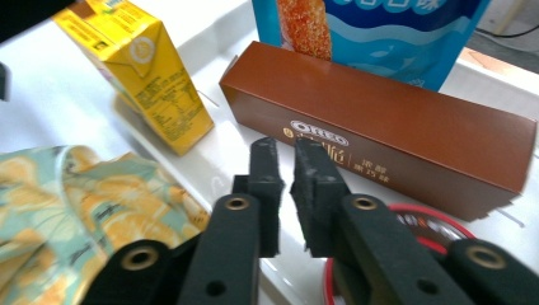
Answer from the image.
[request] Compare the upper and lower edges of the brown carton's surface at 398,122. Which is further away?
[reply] the upper edge
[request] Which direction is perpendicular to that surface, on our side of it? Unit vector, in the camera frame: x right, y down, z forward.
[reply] (-0.16, -0.47, -0.87)
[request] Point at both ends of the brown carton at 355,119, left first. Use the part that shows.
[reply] 224,69 and 524,185
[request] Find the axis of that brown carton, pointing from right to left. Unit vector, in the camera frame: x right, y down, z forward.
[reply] (-0.85, -0.41, 0.34)
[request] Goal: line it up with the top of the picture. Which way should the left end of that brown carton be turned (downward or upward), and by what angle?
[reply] turn it 21 degrees downward
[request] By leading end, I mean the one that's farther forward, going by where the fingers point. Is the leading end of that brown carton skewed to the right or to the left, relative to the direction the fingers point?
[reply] to the left
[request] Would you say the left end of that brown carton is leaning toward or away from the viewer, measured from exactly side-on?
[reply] away from the viewer
